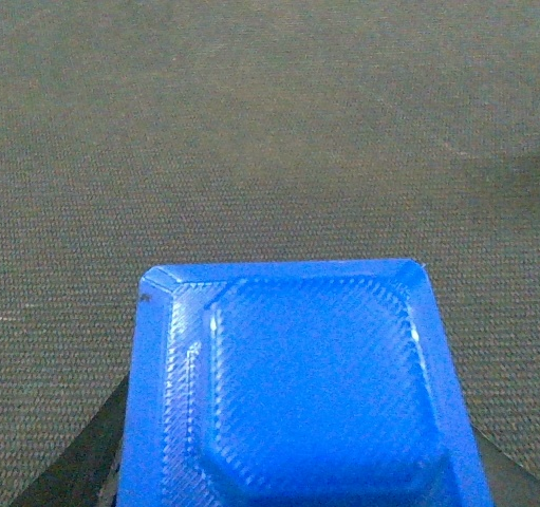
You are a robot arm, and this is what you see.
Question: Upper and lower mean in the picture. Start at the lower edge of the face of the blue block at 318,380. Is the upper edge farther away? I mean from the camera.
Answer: yep

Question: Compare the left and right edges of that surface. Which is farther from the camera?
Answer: the right edge

